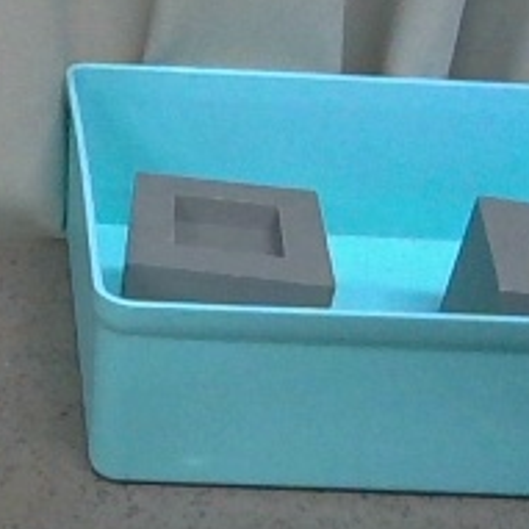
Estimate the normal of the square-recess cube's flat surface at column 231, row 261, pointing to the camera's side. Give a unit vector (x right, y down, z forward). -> x=0.19, y=-0.85, z=-0.49
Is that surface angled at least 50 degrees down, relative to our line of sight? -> Nope.
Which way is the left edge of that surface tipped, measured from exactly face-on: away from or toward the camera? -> Toward.
